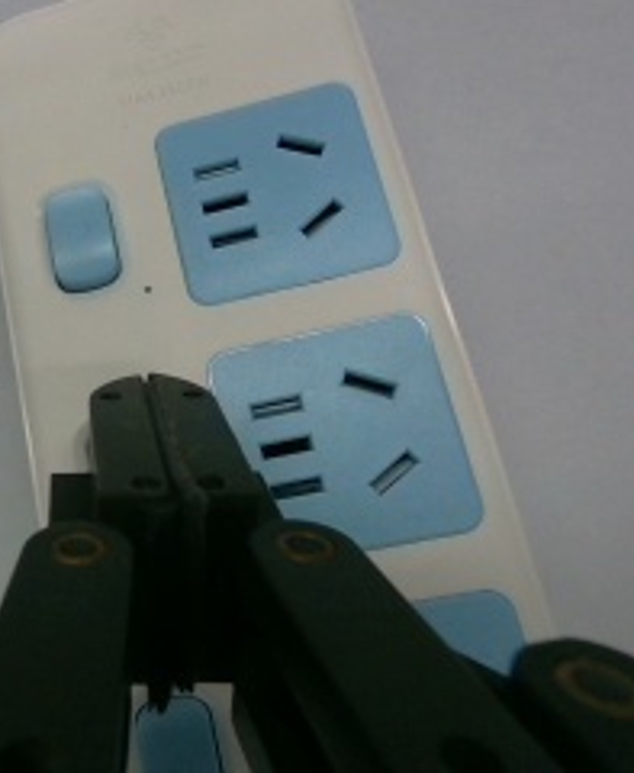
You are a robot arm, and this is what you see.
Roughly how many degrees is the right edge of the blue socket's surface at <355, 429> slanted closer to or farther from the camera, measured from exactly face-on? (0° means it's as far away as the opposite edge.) 10 degrees farther
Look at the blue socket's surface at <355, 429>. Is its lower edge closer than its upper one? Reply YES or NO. YES
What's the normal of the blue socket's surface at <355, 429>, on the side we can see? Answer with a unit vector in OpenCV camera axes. [0.12, -0.21, -0.97]
